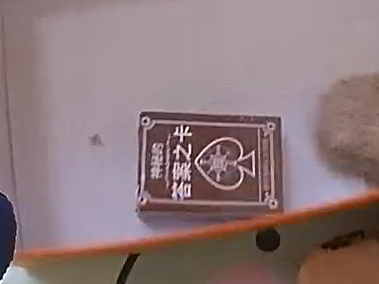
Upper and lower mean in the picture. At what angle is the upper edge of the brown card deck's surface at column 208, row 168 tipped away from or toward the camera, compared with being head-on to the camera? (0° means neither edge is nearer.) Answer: Away by 14°
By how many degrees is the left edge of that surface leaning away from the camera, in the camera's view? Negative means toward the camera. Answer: 2
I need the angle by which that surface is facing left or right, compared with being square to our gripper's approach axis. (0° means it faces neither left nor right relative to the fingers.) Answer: Right by 1°
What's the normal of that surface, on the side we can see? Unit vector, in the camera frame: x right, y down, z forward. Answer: x=-0.06, y=-0.29, z=-0.96
